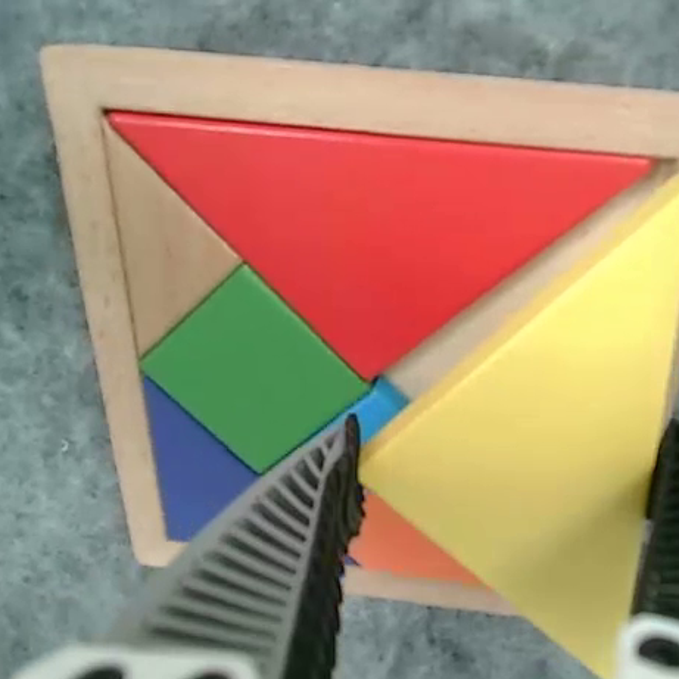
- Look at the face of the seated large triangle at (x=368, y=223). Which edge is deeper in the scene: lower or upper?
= Lower.
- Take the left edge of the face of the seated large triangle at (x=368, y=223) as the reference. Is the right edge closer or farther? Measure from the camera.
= Closer.
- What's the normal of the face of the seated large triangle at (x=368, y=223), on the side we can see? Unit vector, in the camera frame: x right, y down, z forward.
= [-0.22, 0.42, -0.88]
